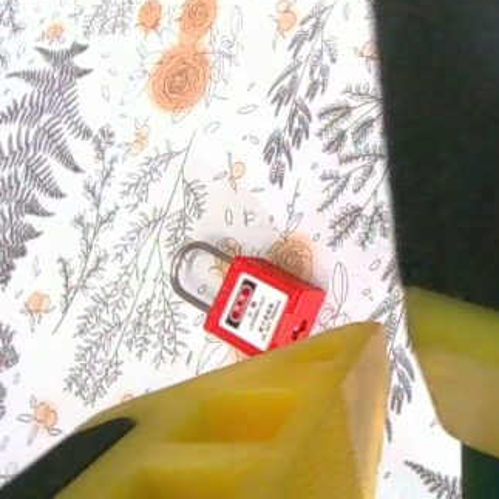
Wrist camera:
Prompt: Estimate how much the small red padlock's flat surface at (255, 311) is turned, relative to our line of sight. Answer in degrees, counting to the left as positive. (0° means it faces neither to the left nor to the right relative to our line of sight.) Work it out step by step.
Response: Normal (right, down, forward): [-0.61, -0.10, -0.78]
Result: 37

